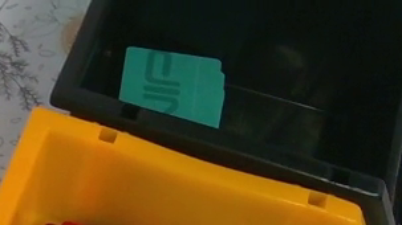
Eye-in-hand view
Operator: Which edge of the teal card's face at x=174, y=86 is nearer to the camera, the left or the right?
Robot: left
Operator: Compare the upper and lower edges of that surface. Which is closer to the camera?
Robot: lower
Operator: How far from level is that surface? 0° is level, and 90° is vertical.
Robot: 2°
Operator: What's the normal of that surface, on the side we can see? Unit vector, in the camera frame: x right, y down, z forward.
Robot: x=0.32, y=-0.58, z=-0.75
